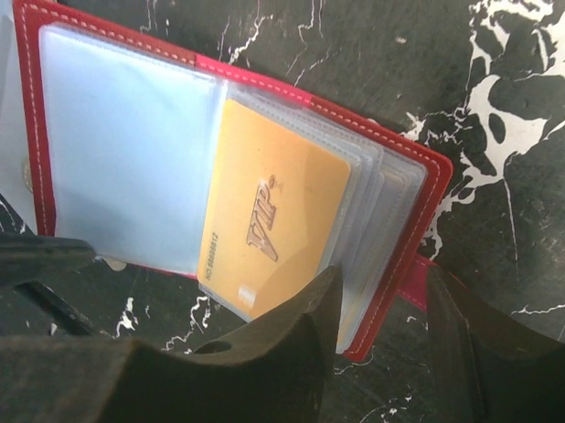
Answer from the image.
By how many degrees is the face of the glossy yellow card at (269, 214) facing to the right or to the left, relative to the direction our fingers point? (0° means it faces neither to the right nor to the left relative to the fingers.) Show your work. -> Normal (right, down, forward): (-0.60, 0.32, -0.74)
Fingers: (0.16, -0.75, 0.65)
Result: Left by 26°
